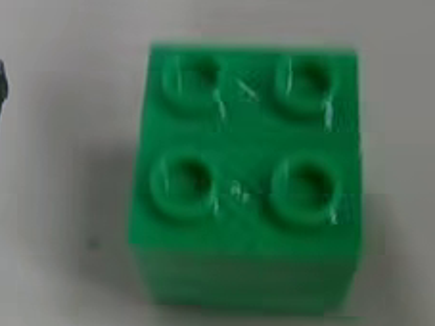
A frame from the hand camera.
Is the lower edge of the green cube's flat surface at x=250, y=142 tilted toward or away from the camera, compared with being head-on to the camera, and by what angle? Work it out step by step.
Normal (right, down, forward): x=-0.04, y=-0.35, z=-0.94
Result: 22 degrees toward.
